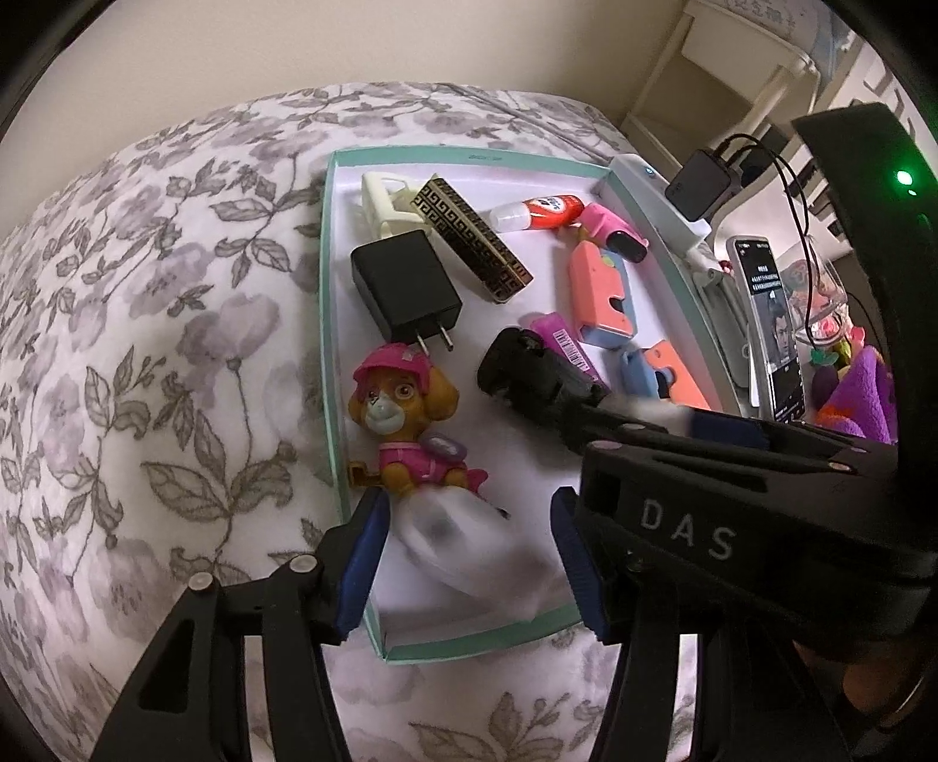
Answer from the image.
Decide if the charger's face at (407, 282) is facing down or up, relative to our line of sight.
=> up
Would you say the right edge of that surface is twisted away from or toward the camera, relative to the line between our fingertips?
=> away
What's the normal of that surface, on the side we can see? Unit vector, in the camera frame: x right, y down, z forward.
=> [0.23, -0.29, -0.93]
